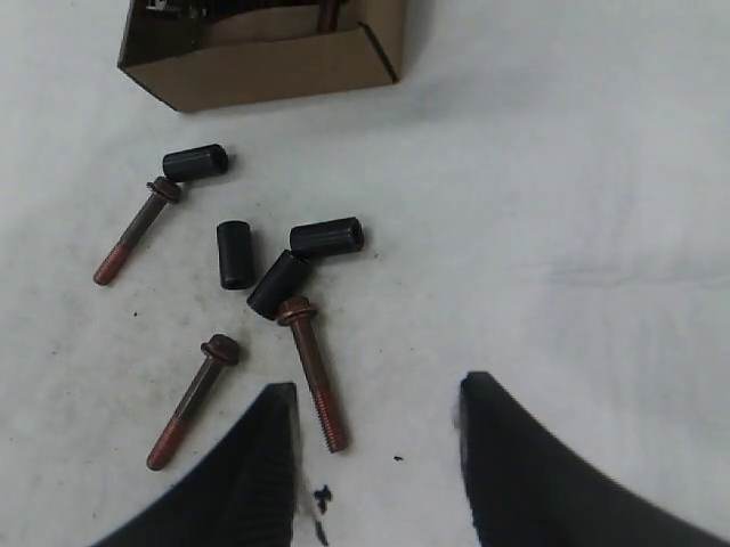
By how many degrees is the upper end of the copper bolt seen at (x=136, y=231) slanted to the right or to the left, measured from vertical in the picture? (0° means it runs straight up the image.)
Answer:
35 deg to the right
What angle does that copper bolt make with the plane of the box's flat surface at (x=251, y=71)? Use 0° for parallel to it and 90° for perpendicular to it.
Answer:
50 deg
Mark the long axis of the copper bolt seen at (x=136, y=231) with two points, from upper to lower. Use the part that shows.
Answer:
(x=171, y=181) and (x=99, y=284)
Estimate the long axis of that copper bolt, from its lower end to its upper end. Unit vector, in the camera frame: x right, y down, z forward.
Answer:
(0.58, -0.82, -0.06)
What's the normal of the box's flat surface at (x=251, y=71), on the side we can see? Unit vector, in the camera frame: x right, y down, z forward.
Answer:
(-0.01, 0.95, -0.30)
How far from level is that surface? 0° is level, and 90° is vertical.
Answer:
87 deg
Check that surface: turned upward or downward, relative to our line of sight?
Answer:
Downward
